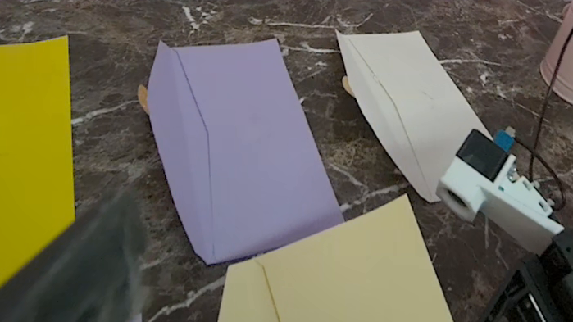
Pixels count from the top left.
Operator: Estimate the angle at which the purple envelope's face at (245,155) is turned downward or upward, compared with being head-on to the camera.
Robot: Up by 41 degrees.
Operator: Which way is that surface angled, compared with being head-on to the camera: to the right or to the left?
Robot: Right.
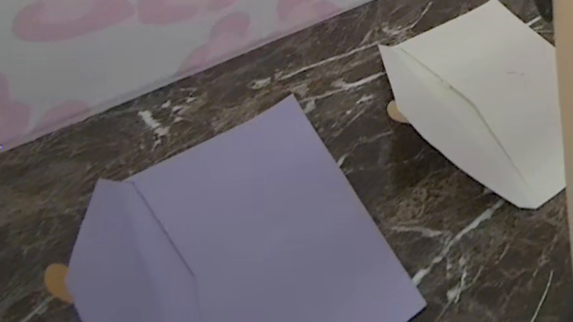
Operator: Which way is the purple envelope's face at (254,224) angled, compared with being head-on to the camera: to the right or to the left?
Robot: Left.
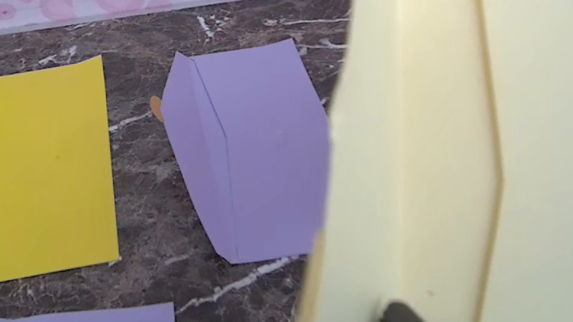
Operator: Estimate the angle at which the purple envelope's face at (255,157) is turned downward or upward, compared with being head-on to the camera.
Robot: Up by 39 degrees.
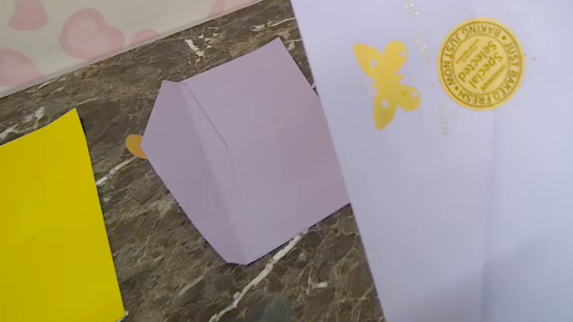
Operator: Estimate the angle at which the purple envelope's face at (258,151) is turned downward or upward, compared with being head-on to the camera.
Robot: Up by 39 degrees.
